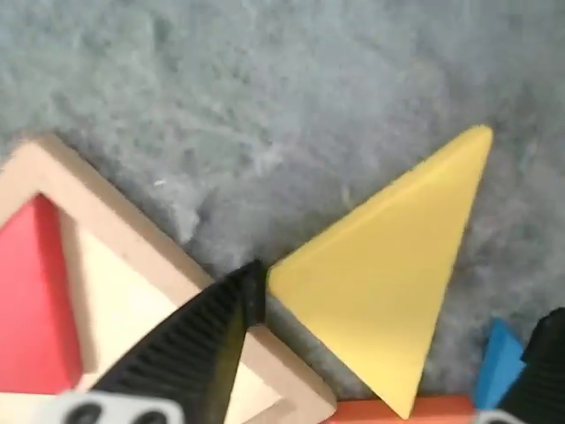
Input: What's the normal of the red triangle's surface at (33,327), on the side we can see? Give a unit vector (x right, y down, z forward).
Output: x=-0.04, y=0.40, z=-0.92
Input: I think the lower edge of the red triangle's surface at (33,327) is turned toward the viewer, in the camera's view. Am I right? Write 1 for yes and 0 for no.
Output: 0
